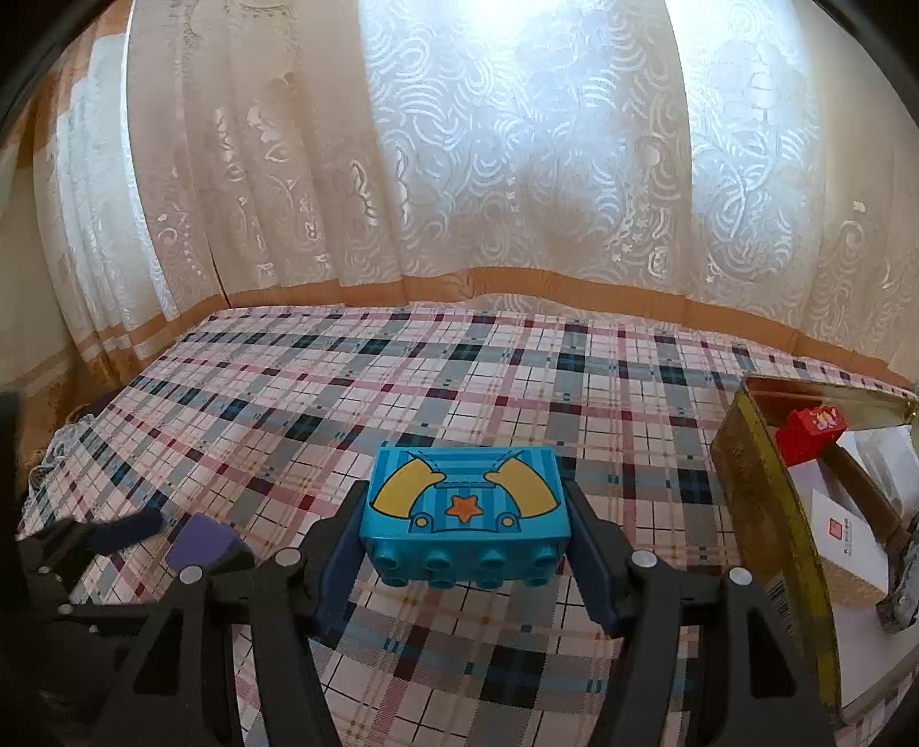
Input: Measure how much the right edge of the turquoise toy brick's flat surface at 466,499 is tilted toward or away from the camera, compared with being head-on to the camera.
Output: 2° toward
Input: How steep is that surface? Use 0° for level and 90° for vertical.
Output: 3°
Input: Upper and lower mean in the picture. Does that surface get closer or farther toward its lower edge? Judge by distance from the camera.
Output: closer
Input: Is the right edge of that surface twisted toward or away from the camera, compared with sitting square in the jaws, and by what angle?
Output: 2° toward
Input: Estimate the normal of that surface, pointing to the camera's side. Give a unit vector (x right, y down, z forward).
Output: x=-0.04, y=-0.84, z=-0.55
